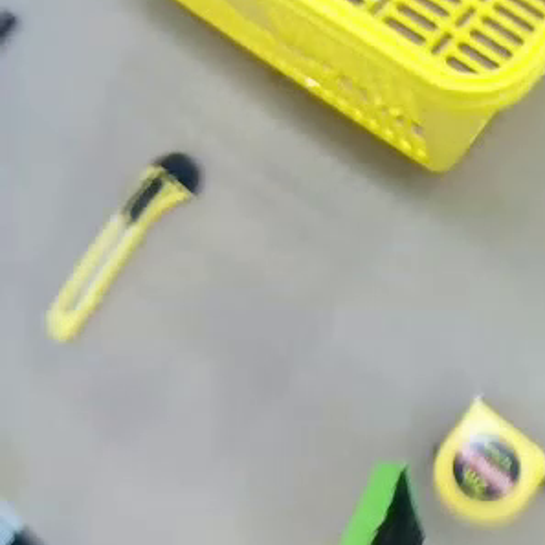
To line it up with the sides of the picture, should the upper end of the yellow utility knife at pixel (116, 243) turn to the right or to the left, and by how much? turn it left by 37 deg
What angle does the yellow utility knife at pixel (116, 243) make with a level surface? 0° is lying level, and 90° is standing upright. 2 deg
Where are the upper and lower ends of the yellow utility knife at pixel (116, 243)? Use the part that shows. (188, 155) and (50, 335)
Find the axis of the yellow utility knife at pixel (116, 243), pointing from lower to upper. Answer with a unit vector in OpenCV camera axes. [0.65, -0.76, -0.01]
